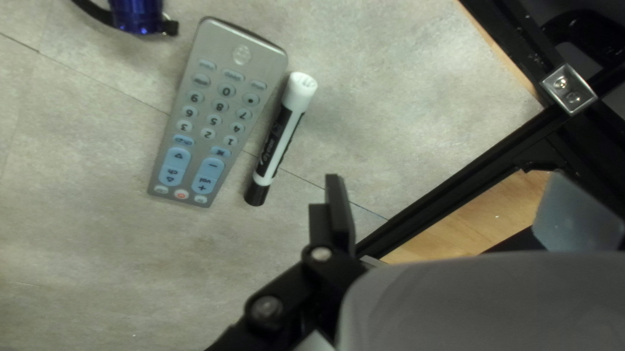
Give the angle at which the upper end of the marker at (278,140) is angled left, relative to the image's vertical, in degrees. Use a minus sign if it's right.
-23
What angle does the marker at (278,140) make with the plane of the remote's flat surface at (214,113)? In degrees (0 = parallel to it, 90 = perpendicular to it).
2°
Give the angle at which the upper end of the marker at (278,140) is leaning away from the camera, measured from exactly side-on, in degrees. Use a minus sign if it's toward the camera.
-40
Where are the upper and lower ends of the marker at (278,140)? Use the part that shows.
(307,74) and (250,204)
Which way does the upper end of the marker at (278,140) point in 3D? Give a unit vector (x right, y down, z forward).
x=0.37, y=-0.66, z=-0.66
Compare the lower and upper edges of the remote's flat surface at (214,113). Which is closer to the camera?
the upper edge
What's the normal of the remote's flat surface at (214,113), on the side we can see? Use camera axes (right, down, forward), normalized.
x=0.04, y=0.75, z=-0.66
